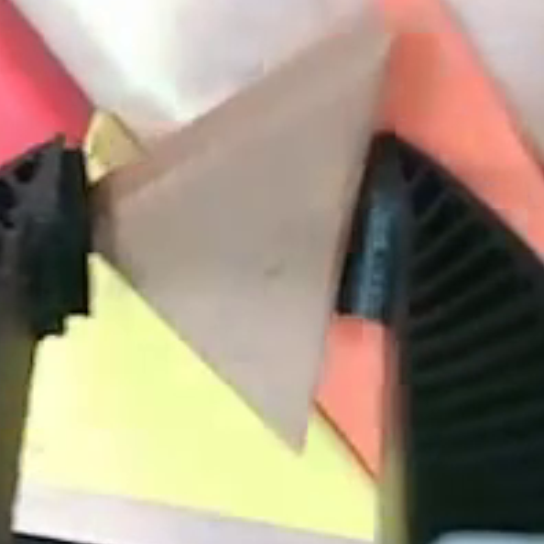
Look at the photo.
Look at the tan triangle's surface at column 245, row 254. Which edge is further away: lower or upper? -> The lower edge
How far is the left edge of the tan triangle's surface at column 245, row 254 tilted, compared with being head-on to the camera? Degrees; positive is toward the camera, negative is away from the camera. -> -1
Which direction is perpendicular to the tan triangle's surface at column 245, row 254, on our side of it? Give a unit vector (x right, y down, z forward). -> x=0.01, y=0.59, z=-0.81
